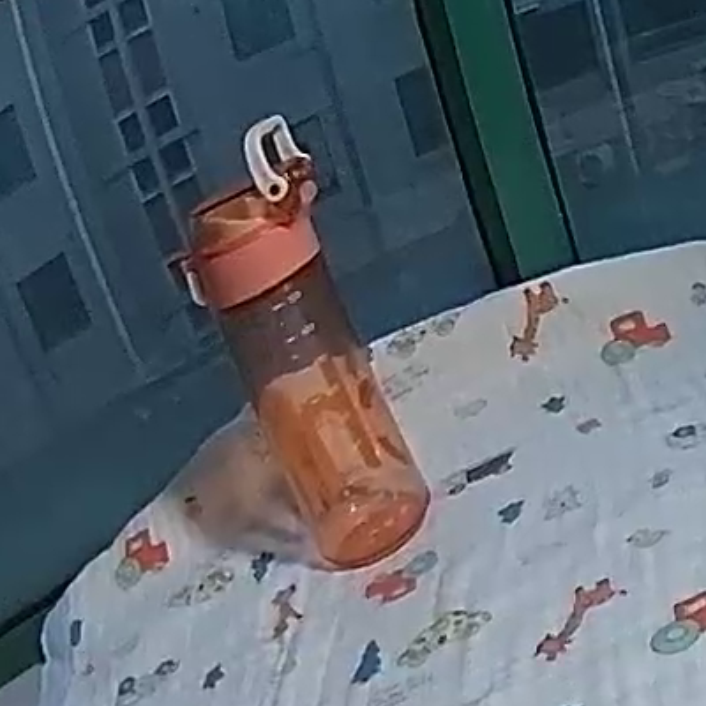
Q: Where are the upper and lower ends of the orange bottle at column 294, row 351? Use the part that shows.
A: column 224, row 138 and column 383, row 557
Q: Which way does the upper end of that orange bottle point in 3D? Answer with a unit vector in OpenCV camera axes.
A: x=-0.38, y=-0.88, z=-0.30
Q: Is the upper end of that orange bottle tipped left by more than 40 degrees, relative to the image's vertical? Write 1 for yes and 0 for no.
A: 0
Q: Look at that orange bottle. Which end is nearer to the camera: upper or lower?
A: the upper end
